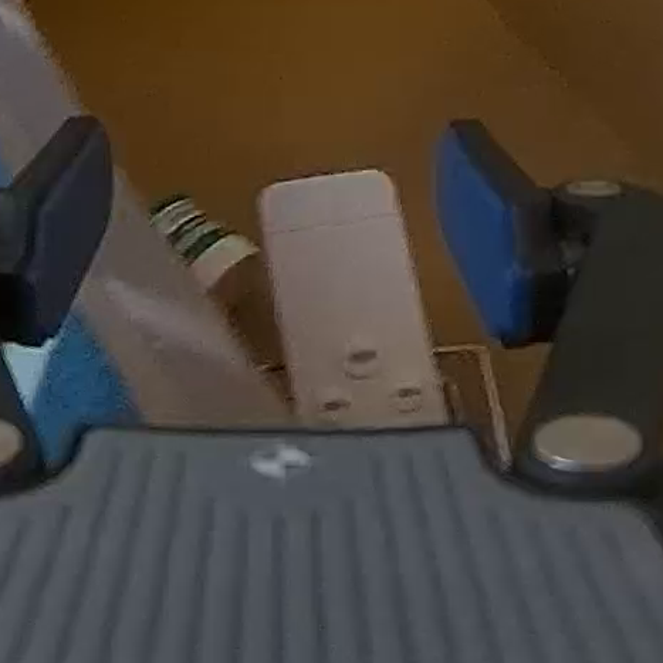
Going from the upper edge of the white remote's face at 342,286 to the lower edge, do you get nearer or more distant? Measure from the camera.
nearer
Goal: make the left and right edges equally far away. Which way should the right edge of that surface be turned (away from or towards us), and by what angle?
turn it 18 degrees towards us
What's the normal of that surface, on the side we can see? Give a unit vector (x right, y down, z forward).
x=0.29, y=-0.24, z=-0.93
